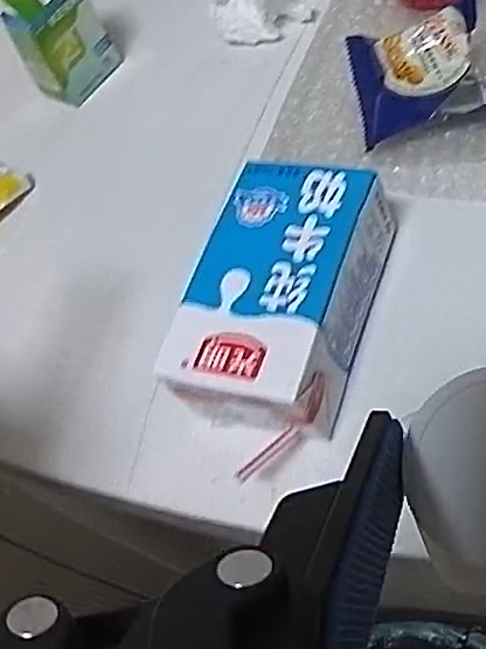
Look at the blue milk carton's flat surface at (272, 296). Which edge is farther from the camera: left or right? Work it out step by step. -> Normal (right, down, forward): x=-0.37, y=-0.50, z=-0.78
Result: The left edge.
